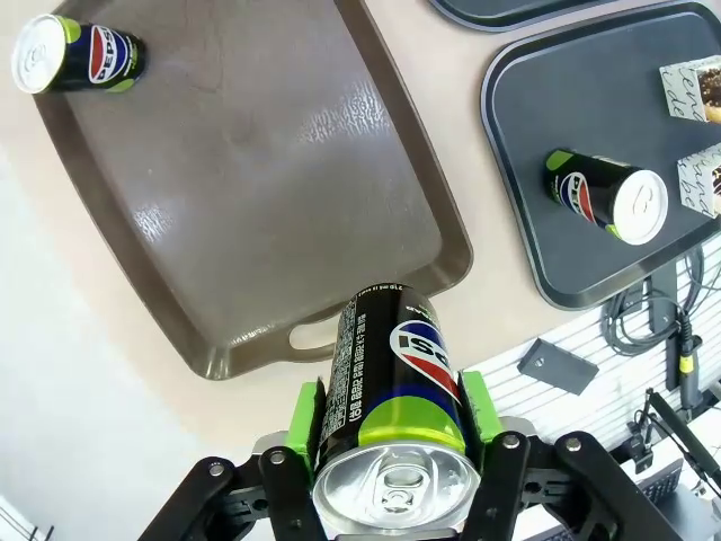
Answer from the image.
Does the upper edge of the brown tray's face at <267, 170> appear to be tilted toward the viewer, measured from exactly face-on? Yes.
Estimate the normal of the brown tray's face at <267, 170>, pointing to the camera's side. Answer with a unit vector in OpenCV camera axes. [0.04, 0.40, -0.92]
